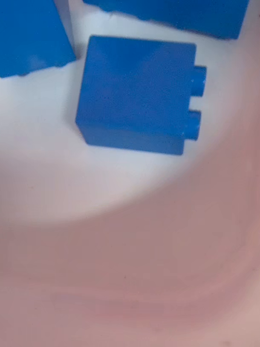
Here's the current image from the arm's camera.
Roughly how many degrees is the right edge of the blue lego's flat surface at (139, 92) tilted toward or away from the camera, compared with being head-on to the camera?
6° toward.
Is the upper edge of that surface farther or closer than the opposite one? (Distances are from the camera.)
Farther.
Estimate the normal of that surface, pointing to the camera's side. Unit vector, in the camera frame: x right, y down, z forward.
[-0.12, -0.32, -0.94]
